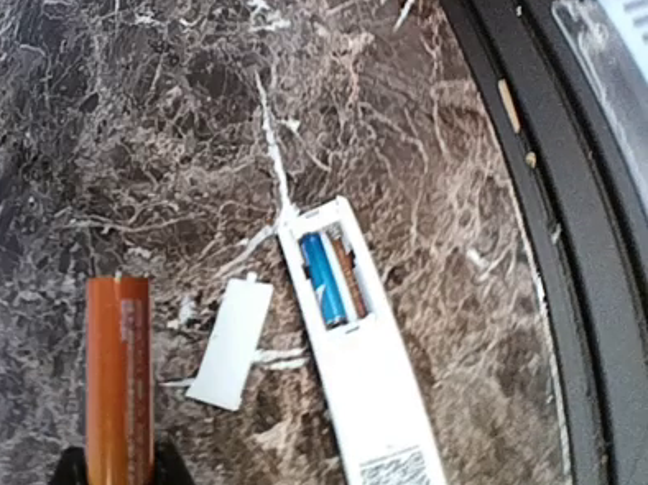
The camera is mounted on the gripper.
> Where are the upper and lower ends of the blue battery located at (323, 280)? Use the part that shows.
(308, 235) and (338, 325)
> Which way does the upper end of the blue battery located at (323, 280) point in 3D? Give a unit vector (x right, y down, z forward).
x=-0.31, y=-0.84, z=0.44
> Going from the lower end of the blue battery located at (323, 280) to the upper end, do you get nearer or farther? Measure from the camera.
farther
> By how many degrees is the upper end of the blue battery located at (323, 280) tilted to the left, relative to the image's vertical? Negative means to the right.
18
